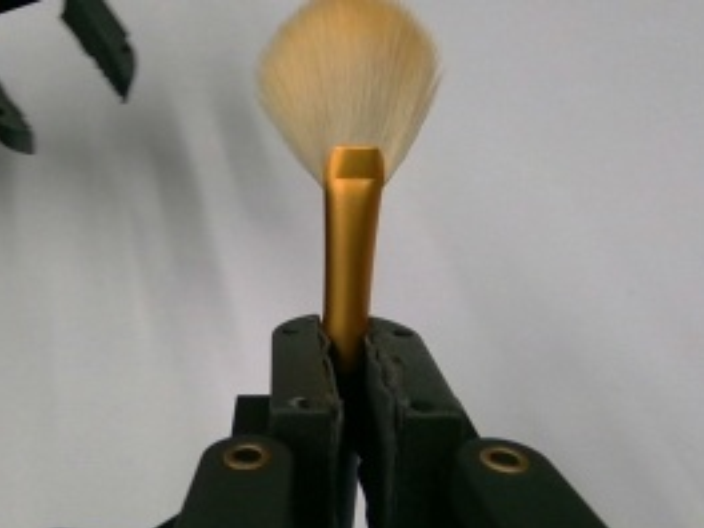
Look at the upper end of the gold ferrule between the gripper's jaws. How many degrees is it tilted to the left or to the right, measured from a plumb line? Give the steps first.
Ends: upper (356, 147); lower (343, 372)
Axis, lower to upper (right, down, forward): (0.05, -0.95, -0.31)
Up: (-0.08, -0.60, -0.79)
Result: 12° to the right
